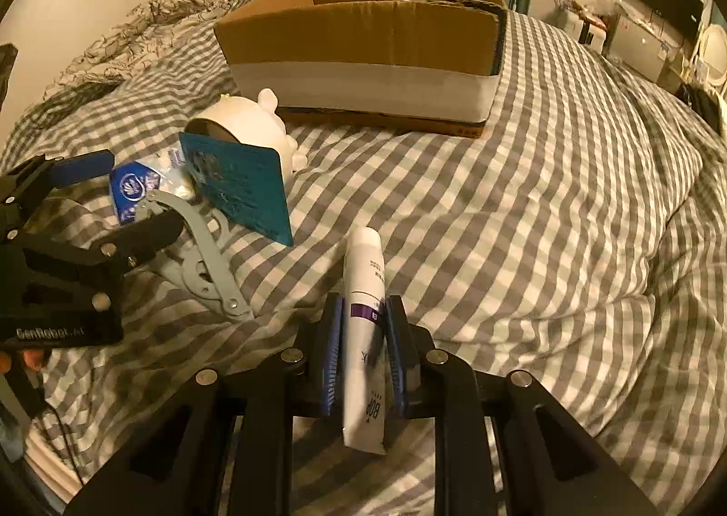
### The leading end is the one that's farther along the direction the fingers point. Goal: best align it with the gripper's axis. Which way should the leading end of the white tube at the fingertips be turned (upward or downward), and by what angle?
Turn it downward by 30 degrees

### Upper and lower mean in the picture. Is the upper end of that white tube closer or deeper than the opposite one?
Deeper

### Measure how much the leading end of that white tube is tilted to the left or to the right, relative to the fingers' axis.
To the right by 1 degree

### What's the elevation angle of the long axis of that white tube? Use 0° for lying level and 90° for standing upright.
18 degrees

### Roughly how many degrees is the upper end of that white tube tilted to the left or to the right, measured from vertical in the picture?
To the right by 1 degree

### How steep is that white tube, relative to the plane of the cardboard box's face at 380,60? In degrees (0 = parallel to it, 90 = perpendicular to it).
67 degrees

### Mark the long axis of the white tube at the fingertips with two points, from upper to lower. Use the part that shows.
364,226 and 362,454

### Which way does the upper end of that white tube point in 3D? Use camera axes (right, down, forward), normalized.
[0.01, -0.77, 0.63]

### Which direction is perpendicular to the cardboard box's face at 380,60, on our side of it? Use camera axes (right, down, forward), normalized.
[-0.26, 0.89, -0.36]

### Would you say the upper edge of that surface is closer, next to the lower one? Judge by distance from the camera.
Yes

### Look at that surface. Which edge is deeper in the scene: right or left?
The left edge

